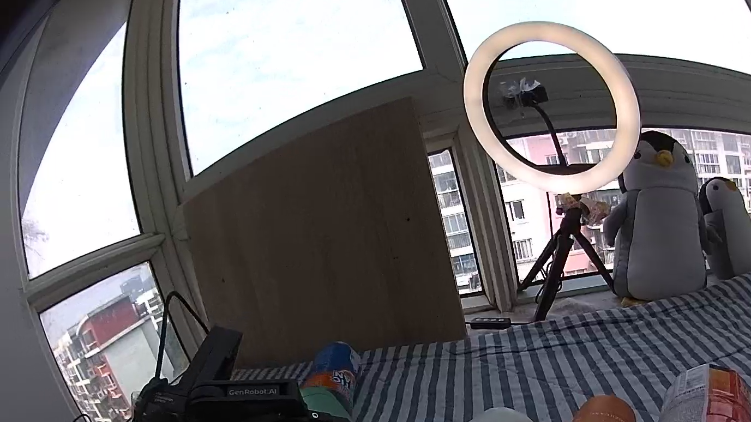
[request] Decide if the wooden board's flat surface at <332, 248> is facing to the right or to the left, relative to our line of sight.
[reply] left
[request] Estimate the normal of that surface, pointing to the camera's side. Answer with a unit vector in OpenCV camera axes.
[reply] x=-0.33, y=-0.04, z=-0.94
